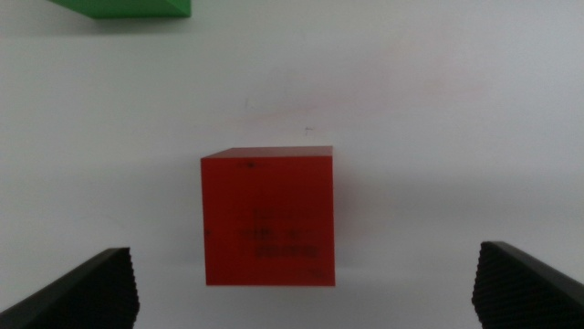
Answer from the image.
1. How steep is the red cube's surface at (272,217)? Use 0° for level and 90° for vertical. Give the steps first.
Normal (right, down, forward): (-0.08, 0.11, -0.99)
Up: (-0.08, 0.11, -0.99)
Result: 0°
